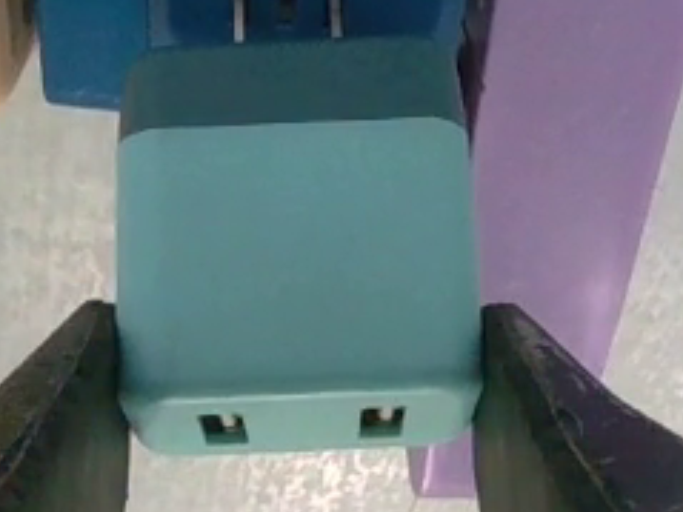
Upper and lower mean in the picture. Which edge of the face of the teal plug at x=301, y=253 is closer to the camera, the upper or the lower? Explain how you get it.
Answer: Normal (right, down, forward): (0.01, -0.36, -0.93)
Result: the lower edge
